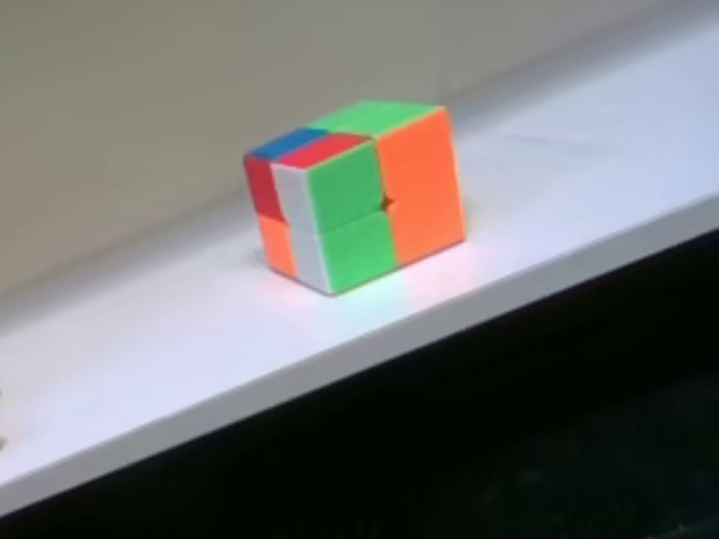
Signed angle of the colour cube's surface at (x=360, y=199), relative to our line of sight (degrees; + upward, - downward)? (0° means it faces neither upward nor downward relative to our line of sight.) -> -13
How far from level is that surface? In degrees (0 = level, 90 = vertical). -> 89°.
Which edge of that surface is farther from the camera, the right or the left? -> Right.
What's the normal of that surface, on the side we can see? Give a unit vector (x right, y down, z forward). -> x=0.47, y=0.27, z=-0.84
